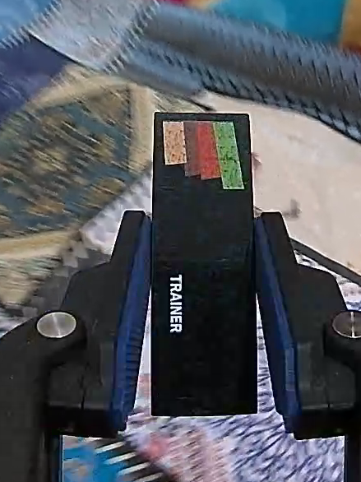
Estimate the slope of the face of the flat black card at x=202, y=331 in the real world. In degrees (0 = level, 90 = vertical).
27 degrees
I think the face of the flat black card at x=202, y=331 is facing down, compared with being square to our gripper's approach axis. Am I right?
no
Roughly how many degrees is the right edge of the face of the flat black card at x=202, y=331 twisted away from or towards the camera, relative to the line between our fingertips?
3 degrees away
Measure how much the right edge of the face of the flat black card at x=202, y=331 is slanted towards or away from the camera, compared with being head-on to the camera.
4 degrees away
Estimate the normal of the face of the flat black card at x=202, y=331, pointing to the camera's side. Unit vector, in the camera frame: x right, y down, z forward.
[0.03, -0.12, -0.99]
